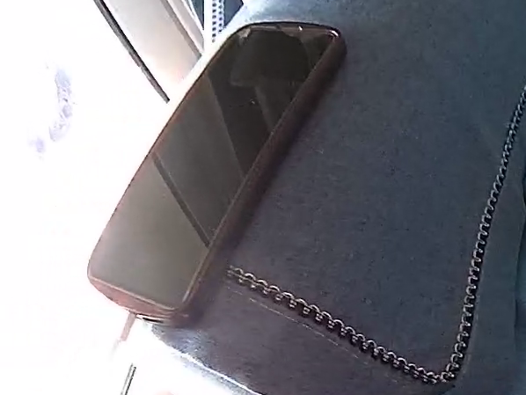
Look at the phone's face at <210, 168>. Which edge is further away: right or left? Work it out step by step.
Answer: Normal (right, down, forward): x=-0.39, y=-0.57, z=-0.72
Result: the left edge
